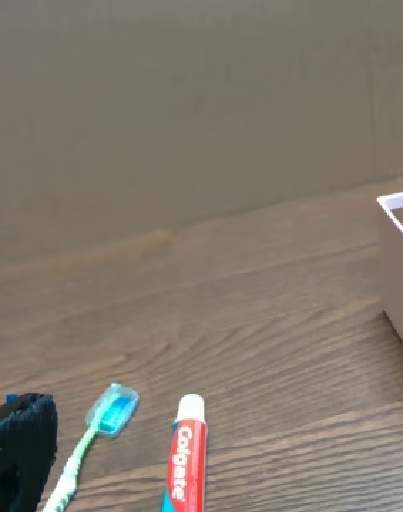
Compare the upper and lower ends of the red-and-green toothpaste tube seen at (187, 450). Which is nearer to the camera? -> the lower end
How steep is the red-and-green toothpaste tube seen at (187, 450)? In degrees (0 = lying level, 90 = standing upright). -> 6°
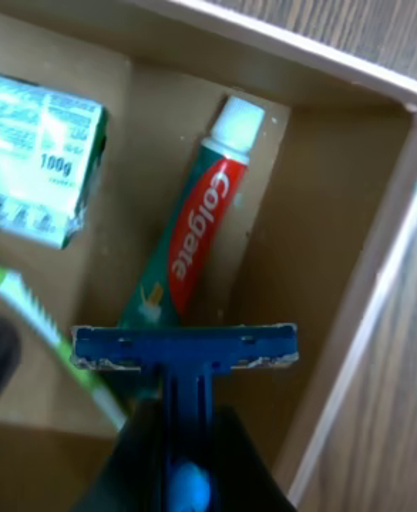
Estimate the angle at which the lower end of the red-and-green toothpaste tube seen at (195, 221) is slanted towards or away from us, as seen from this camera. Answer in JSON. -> {"direction": "away", "degrees": 8}
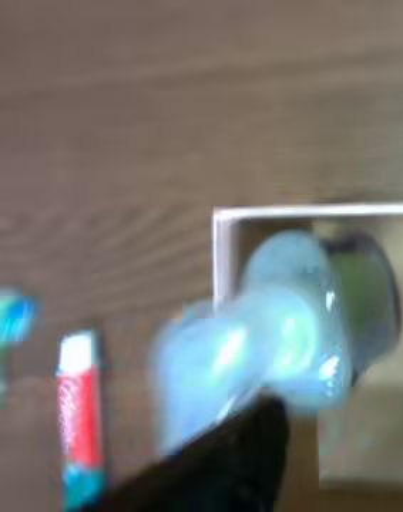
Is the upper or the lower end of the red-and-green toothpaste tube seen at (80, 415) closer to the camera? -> the upper end
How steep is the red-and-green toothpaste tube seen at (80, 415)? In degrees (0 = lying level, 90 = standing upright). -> 5°
